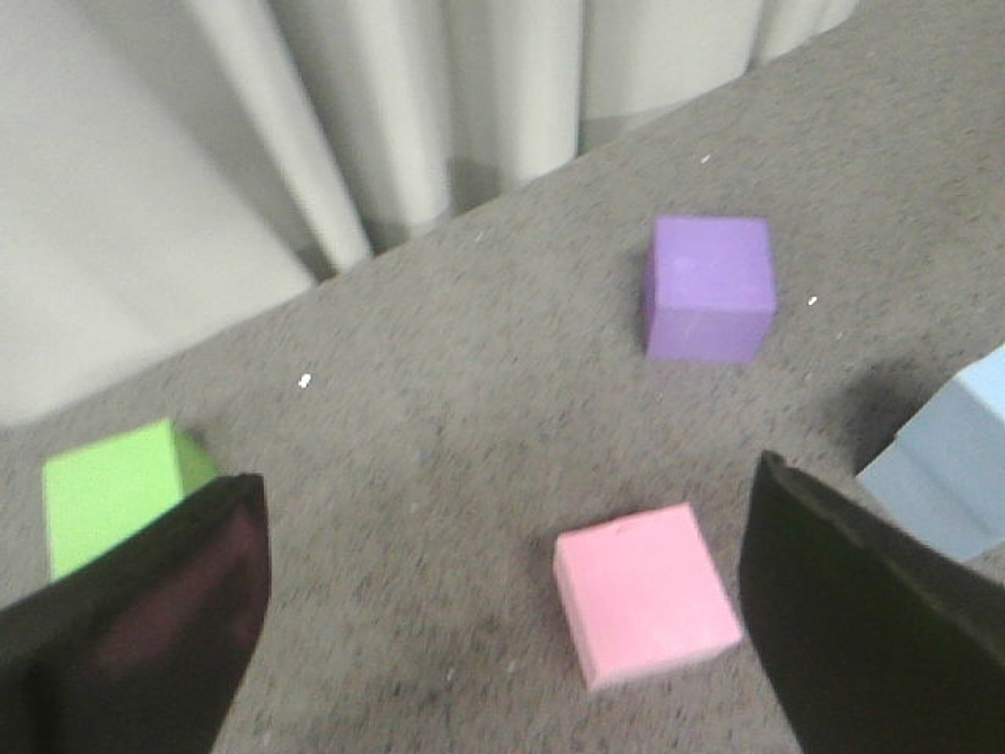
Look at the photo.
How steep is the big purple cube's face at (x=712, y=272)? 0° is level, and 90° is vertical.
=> 0 deg.
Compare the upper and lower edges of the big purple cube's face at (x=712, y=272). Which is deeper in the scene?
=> Upper.
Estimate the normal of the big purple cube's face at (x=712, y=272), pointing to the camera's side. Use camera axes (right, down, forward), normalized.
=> x=-0.03, y=-0.46, z=-0.89
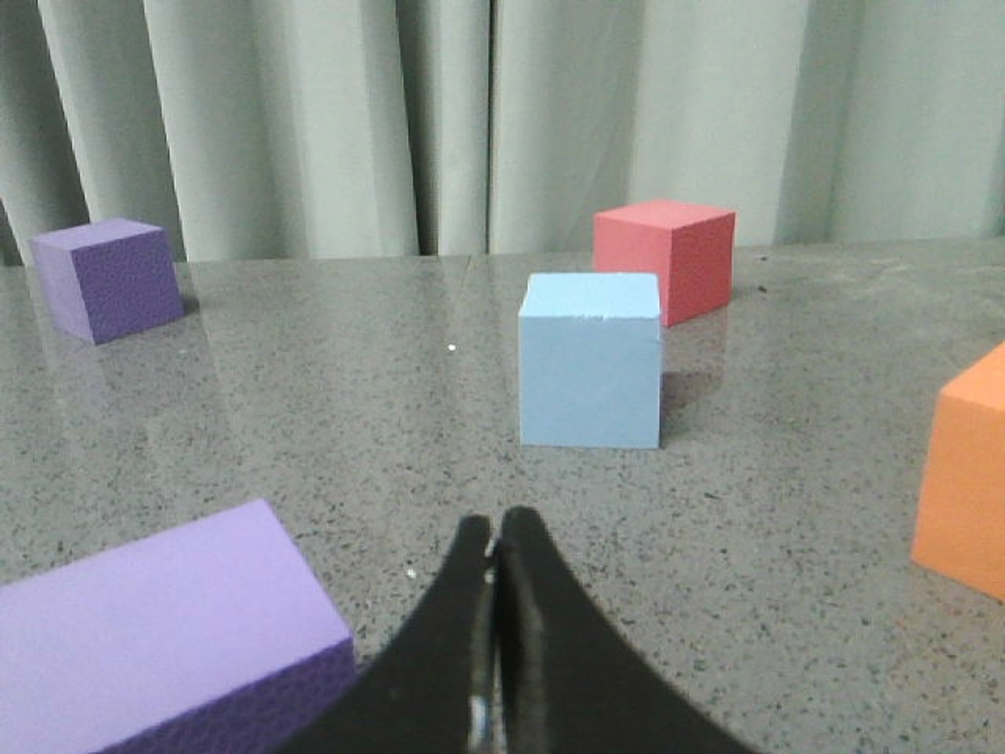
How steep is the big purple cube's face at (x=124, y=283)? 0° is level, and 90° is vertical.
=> 89 deg.
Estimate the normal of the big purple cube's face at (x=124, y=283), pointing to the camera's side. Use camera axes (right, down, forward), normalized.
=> x=0.78, y=0.21, z=-0.59
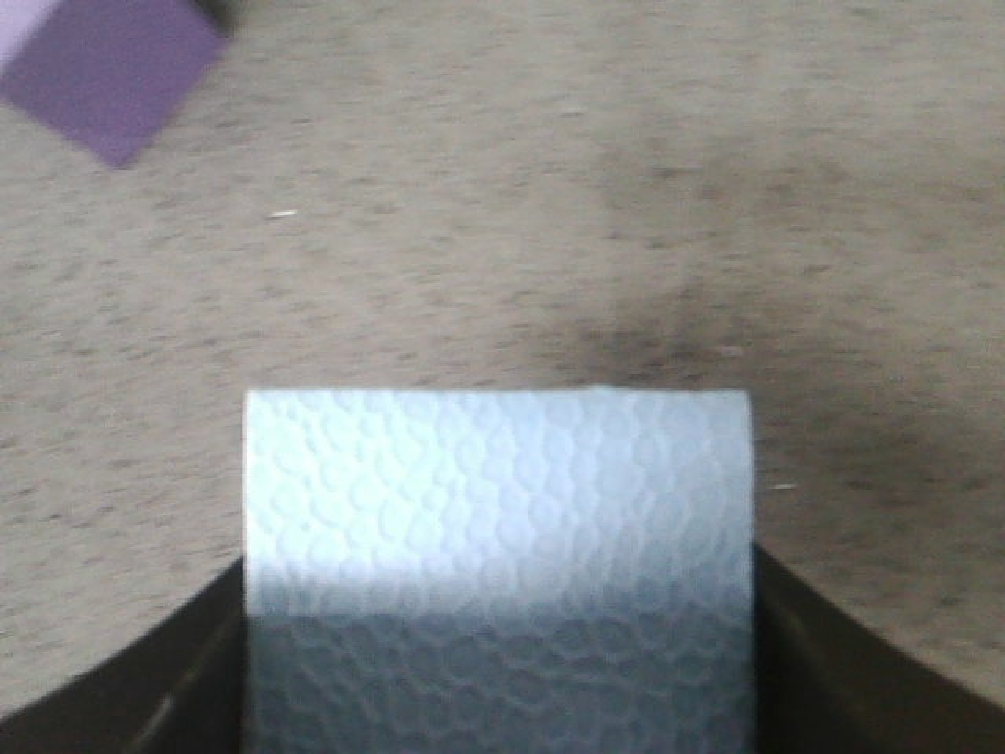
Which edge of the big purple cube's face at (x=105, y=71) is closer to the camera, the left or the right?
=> Left.
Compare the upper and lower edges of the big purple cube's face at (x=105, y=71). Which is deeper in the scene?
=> Lower.
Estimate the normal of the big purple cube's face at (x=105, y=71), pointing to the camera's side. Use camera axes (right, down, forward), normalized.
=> x=0.76, y=0.63, z=-0.19
